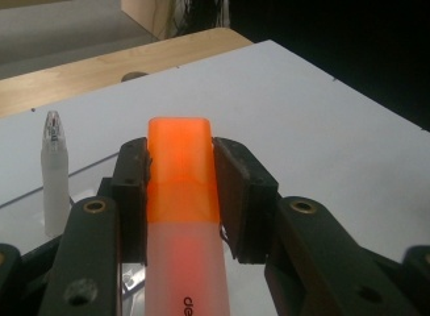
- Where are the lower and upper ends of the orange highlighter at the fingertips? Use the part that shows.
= (187, 315) and (179, 116)
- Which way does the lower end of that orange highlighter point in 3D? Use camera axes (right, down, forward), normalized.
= (0.10, 0.82, -0.57)
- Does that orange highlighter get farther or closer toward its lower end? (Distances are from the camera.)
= Closer.
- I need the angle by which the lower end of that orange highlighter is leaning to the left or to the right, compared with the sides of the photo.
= Right by 2 deg.
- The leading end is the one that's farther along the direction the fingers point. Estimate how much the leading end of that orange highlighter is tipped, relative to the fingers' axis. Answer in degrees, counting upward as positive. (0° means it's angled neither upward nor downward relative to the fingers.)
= 37
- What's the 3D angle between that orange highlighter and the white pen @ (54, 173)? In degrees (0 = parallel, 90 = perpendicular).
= 50 deg.
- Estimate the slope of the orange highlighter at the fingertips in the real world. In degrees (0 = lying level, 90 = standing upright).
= 6 deg.
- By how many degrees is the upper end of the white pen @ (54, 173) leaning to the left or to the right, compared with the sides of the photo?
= Left by 2 deg.
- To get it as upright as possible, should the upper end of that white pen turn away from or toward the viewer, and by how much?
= Turn it toward the viewer by 32 deg.
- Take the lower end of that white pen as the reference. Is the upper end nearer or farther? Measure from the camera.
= Nearer.
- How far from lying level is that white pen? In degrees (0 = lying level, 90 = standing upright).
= 56 deg.
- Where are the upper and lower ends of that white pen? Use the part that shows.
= (52, 111) and (57, 237)
